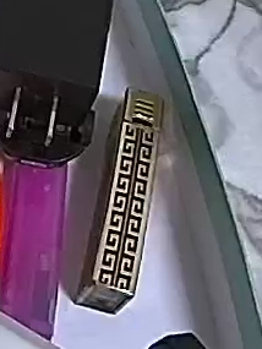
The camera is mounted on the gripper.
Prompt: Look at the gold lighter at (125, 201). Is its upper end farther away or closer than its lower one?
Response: Farther away.

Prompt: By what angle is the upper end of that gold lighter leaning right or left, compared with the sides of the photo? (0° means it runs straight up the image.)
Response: 11 deg right.

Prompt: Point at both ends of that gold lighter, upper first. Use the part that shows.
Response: (143, 90) and (102, 312)

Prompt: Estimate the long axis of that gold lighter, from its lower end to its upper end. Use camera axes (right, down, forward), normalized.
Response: (0.15, -0.83, 0.53)

